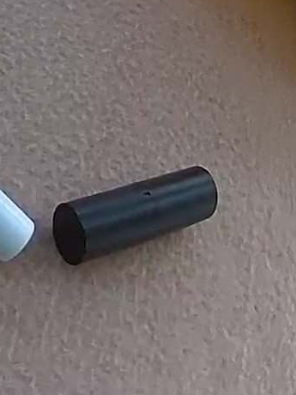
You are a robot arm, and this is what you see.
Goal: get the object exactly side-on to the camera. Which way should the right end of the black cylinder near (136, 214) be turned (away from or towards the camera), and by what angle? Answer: Turn it towards the camera by 37°
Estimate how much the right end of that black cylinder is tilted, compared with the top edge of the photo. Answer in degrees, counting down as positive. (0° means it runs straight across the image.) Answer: -18
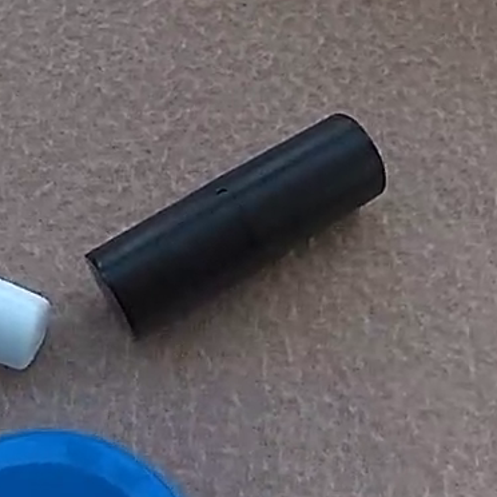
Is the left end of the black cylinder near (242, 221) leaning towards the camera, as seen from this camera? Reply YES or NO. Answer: YES
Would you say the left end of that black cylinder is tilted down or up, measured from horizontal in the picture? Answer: Down
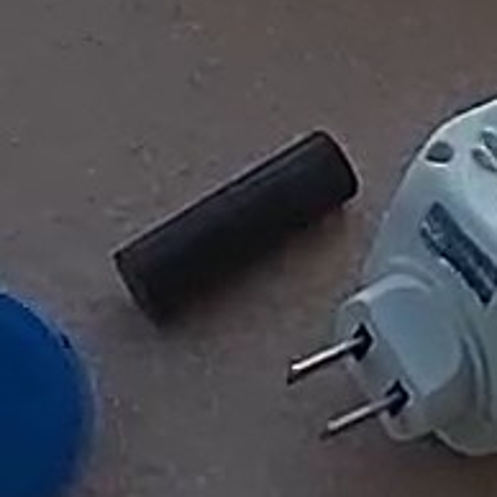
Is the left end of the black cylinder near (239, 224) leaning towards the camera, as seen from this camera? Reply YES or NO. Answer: YES
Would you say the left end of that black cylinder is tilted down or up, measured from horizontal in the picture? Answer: Down
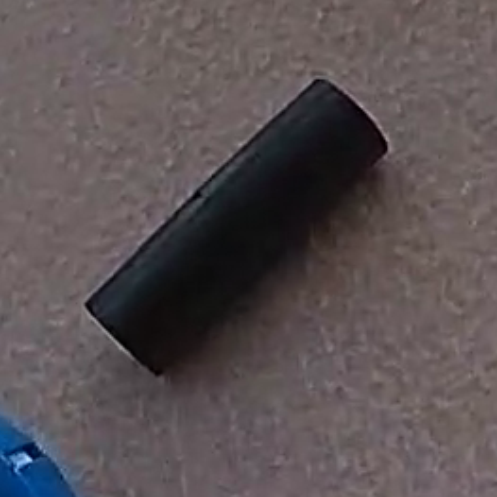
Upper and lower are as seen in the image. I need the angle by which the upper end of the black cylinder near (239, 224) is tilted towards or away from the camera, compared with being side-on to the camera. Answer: Away from the camera by 5°
